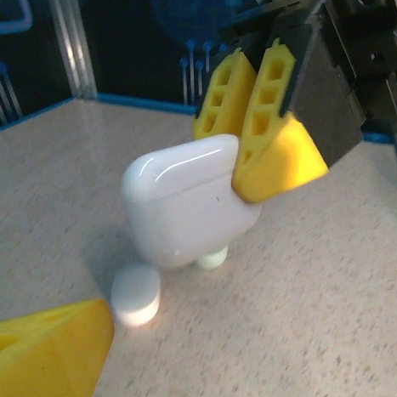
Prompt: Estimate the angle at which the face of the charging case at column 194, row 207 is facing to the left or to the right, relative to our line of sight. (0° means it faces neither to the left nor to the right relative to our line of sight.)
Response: 33° right

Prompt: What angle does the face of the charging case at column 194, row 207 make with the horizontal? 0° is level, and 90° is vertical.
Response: 68°

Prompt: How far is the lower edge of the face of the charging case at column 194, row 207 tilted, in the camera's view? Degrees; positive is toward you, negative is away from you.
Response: -7

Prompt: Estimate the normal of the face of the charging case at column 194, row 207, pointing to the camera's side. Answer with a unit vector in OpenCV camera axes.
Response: [0.55, 0.09, -0.83]

